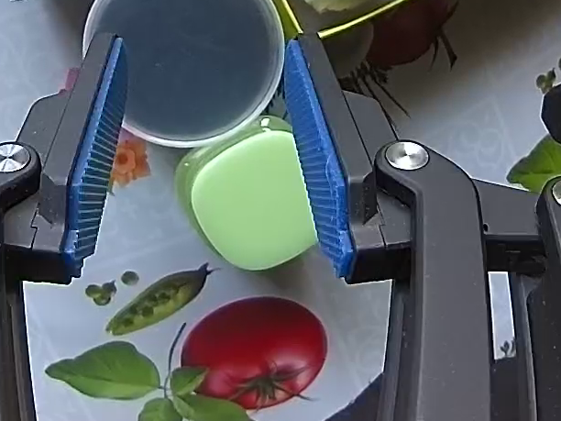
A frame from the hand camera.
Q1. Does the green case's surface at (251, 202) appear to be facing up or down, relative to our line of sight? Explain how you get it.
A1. Normal (right, down, forward): (0.18, 0.18, -0.97)
Result: down

